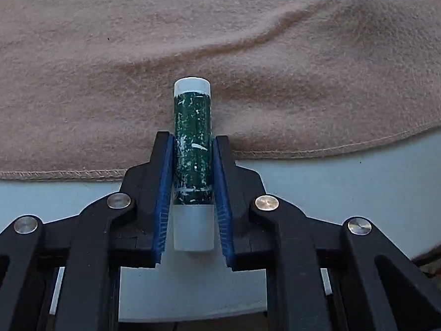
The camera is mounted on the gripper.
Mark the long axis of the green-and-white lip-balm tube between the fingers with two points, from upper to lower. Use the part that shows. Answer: x=191, y=77 and x=194, y=252
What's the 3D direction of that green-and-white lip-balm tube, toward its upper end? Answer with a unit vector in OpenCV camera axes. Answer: [-0.05, -0.98, 0.17]
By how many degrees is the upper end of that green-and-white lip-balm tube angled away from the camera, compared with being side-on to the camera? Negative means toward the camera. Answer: 11
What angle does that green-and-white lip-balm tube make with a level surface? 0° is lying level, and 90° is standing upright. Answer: 4 degrees
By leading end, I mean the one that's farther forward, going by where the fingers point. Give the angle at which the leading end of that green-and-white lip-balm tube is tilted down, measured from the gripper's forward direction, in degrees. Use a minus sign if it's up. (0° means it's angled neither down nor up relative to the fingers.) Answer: -45
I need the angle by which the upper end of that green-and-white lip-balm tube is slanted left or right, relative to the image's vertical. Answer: 1 degree left
